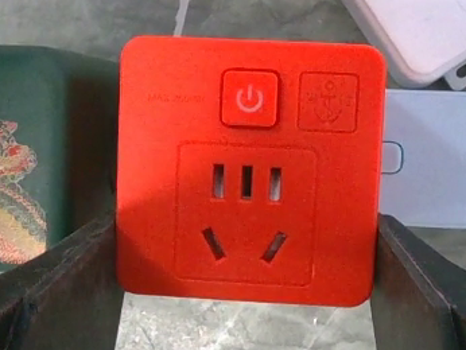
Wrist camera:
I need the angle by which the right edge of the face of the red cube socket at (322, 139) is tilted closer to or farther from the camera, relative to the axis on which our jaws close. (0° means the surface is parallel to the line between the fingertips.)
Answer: closer by 3°
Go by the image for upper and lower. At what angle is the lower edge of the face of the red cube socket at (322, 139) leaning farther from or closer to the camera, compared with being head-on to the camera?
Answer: farther by 3°
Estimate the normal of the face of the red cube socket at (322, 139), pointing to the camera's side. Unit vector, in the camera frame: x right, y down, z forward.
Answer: x=-0.13, y=0.11, z=-0.99
